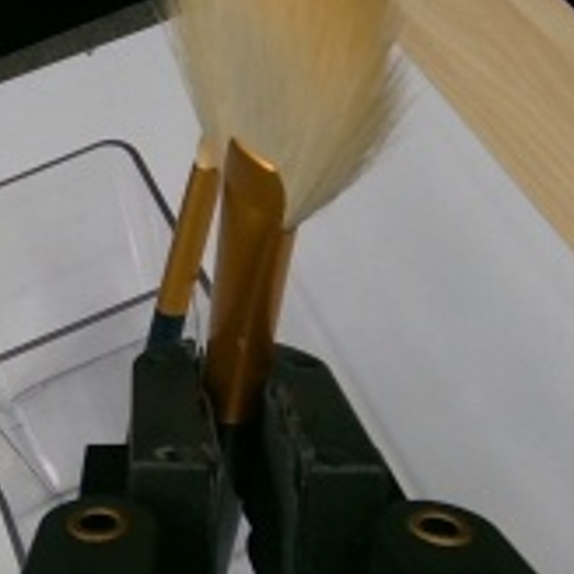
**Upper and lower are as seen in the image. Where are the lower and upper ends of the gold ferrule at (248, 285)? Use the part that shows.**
(233, 422) and (264, 143)

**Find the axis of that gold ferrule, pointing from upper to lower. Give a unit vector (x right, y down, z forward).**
x=-0.12, y=0.90, z=0.42

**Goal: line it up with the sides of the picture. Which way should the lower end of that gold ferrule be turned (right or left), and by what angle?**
turn it right by 7 degrees

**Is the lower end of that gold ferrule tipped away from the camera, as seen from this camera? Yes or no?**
yes

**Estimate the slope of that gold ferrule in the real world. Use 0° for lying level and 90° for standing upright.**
57 degrees

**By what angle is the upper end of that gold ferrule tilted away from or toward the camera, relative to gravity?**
away from the camera by 33 degrees

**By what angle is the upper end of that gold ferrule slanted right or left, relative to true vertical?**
right by 6 degrees

